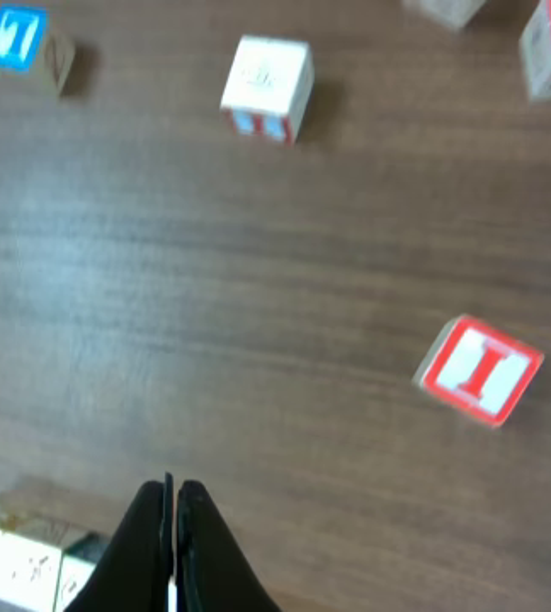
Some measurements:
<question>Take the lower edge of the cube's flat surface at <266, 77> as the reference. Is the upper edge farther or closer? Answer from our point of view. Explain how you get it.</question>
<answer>Normal (right, down, forward): [-0.16, -0.08, -0.98]
Result: farther</answer>
